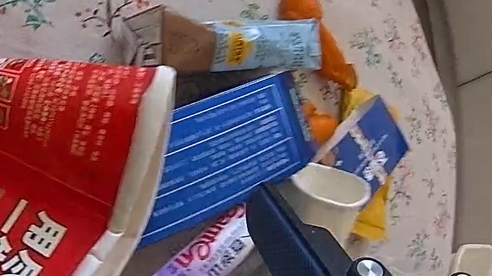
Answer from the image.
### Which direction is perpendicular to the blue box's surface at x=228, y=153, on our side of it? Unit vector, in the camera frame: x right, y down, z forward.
[0.40, -0.28, -0.87]

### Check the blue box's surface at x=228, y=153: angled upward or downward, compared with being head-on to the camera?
Up

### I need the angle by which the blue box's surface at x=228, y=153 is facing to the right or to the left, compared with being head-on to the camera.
22° right

